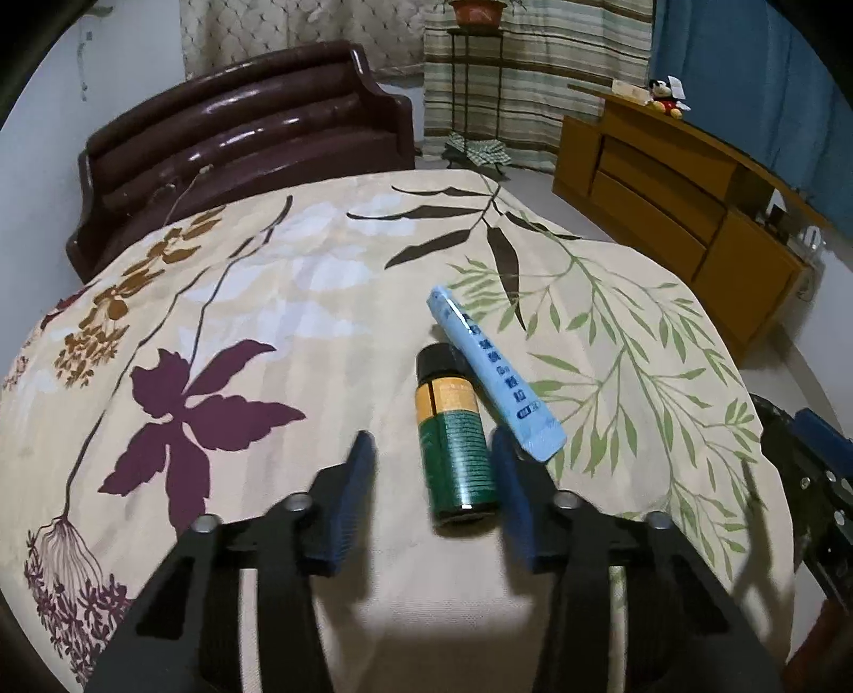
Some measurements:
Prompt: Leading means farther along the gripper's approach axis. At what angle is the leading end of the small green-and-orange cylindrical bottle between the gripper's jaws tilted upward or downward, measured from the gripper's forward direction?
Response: Upward by 34°

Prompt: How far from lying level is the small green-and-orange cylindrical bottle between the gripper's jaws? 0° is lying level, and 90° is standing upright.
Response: 2°

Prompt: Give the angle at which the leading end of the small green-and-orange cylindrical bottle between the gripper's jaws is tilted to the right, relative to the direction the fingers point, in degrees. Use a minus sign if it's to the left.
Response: -8

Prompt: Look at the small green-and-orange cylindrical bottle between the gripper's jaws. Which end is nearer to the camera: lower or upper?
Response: The lower end

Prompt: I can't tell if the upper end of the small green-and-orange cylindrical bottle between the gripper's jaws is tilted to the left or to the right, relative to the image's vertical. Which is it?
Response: To the left

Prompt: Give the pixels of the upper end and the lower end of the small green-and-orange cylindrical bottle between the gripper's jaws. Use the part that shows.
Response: (436, 343) and (467, 523)

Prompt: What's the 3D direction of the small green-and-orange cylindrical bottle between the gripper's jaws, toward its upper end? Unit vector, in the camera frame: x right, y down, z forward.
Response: (-0.11, -0.73, 0.67)

